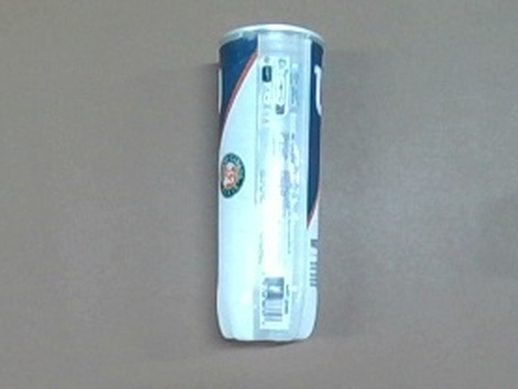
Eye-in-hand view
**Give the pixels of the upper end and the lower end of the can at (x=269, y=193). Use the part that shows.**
(x=269, y=25) and (x=269, y=341)

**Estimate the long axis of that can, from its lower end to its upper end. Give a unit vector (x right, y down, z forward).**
(-0.01, -0.99, 0.13)

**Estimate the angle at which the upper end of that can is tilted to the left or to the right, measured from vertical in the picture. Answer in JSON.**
{"direction": "none", "degrees": 0}

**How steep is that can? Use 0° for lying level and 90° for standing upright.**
0°

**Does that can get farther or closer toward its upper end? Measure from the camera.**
farther

